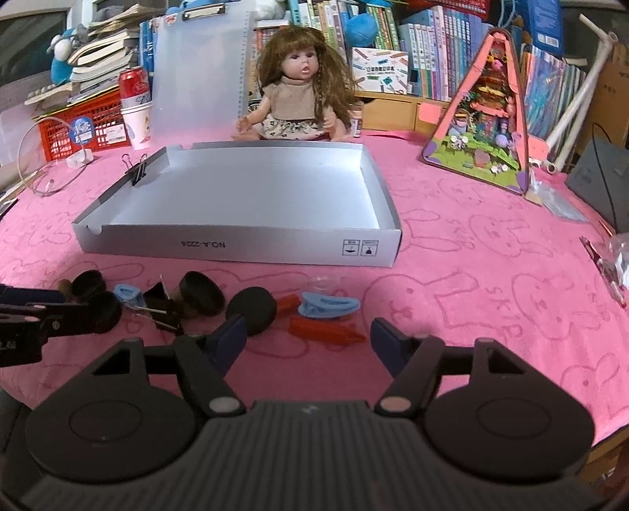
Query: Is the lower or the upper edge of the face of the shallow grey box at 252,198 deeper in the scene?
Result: Upper.
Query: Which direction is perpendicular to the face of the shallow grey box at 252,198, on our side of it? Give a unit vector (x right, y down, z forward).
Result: [0.04, -0.76, -0.64]
